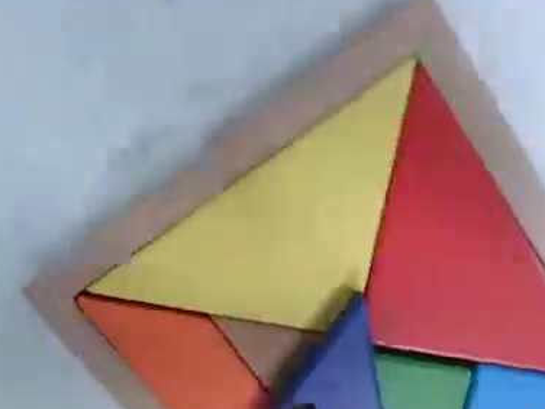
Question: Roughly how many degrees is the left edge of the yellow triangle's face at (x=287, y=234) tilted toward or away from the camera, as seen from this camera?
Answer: 6 deg away from the camera

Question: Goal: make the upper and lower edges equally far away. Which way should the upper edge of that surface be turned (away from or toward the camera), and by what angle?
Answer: turn it 9 deg away from the camera

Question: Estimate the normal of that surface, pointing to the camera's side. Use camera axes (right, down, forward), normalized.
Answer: x=-0.13, y=0.11, z=-0.99

